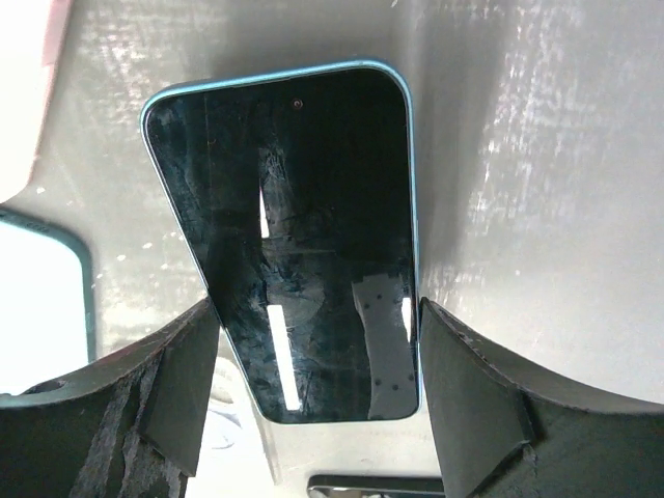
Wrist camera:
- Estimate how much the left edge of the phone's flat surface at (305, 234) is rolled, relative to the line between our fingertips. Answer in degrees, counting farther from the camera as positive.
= 2
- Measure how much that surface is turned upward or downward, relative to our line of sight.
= Down by 31°
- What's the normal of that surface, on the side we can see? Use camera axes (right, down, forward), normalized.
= x=-0.03, y=0.55, z=-0.83
